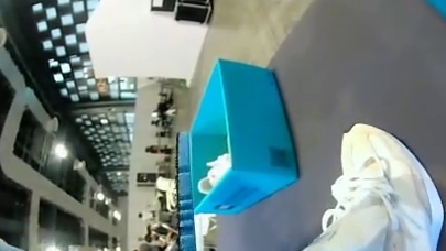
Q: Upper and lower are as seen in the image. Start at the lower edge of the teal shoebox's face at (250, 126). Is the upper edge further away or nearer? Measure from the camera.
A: Further away
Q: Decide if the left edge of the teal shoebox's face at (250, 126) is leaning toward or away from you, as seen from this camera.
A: Toward
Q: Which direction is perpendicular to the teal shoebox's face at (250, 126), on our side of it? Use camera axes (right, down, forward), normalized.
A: [0.29, -0.54, -0.79]
